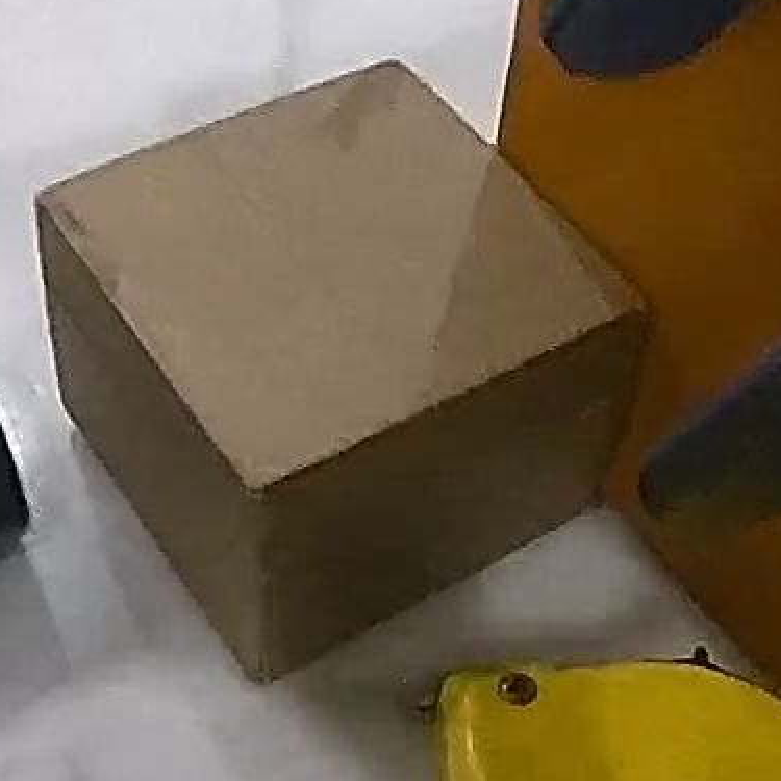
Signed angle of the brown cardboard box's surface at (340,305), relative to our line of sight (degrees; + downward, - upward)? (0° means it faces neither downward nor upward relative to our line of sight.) -44
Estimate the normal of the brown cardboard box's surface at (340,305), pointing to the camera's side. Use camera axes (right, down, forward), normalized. (0.06, -0.65, -0.76)
